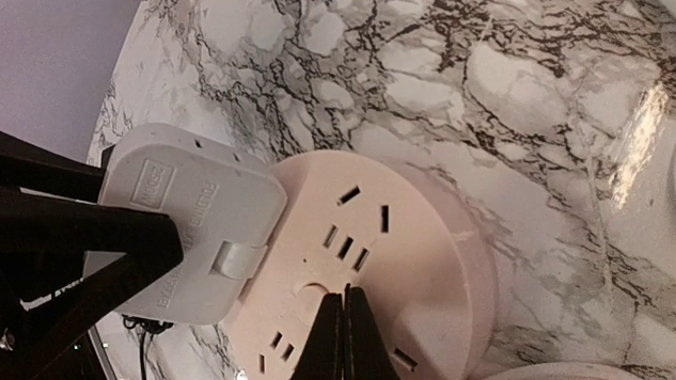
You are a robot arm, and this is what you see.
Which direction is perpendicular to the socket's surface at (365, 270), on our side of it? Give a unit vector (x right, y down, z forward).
[-0.59, -0.10, -0.80]
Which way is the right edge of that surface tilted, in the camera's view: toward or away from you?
Toward me
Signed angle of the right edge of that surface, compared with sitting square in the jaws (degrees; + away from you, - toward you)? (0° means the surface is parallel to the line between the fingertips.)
-37
